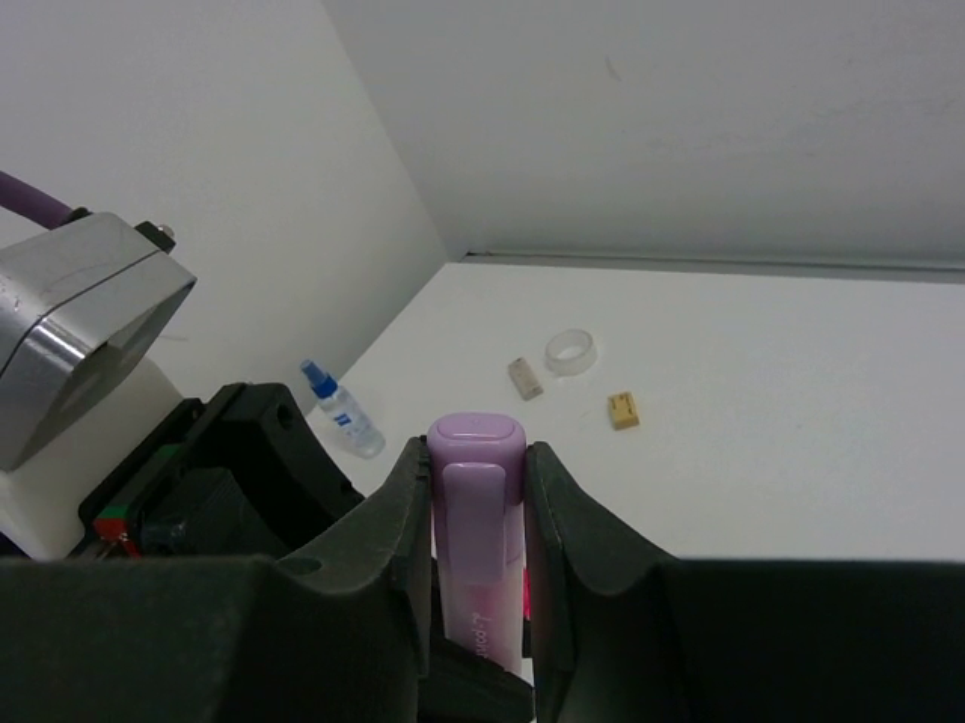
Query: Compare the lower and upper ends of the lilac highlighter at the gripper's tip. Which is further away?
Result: lower
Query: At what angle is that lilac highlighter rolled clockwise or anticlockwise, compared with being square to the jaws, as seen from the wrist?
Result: anticlockwise by 1°
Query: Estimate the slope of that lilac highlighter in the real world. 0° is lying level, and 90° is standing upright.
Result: 69°
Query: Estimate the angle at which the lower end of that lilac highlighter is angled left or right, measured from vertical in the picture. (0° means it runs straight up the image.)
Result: right by 3°
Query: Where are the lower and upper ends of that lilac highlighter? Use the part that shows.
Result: (x=487, y=676) and (x=473, y=413)
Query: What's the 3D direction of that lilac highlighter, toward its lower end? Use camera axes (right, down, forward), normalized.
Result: (0.03, 0.80, 0.59)
